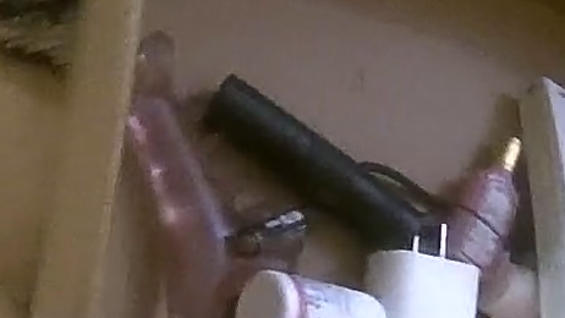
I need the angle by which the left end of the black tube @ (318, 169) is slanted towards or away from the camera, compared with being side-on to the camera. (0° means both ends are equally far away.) 15 degrees towards the camera
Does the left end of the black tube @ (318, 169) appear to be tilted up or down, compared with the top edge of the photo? Up
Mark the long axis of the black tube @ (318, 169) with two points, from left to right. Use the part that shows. (214, 93) and (418, 248)
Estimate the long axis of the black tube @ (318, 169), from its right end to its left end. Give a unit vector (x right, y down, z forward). [-0.80, -0.57, -0.20]
